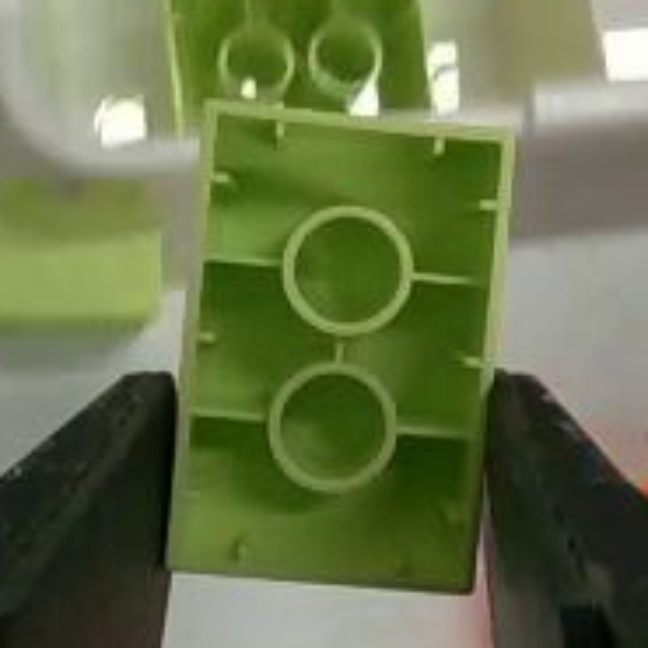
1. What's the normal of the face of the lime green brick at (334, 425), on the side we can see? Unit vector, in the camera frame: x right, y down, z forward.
x=0.04, y=0.02, z=-1.00
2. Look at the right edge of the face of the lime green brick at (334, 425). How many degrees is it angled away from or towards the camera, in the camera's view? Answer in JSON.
{"direction": "away", "degrees": 3}
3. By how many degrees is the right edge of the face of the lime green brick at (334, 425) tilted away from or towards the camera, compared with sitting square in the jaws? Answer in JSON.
{"direction": "away", "degrees": 6}
